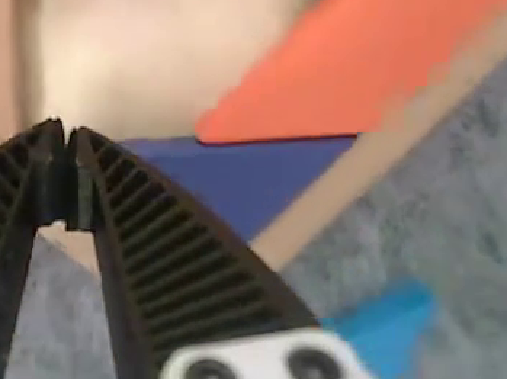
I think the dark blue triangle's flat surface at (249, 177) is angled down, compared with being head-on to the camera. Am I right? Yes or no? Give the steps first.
Normal (right, down, forward): (0.25, 0.41, -0.88)
Result: yes
